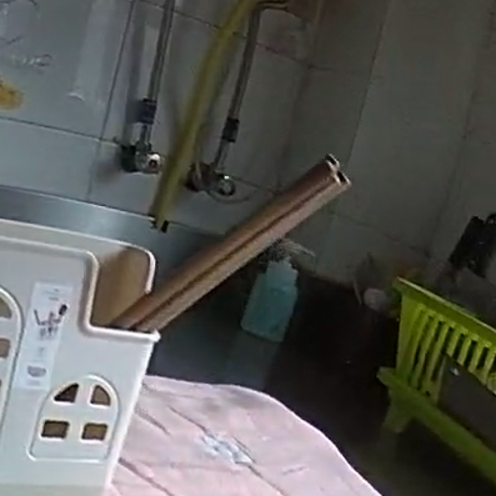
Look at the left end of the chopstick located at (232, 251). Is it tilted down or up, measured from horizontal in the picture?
Down.
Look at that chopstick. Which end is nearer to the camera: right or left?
The right end.
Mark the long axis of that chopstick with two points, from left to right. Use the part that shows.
(121, 338) and (343, 170)
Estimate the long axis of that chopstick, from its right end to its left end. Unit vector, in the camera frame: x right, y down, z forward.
x=-0.77, y=0.61, z=0.16
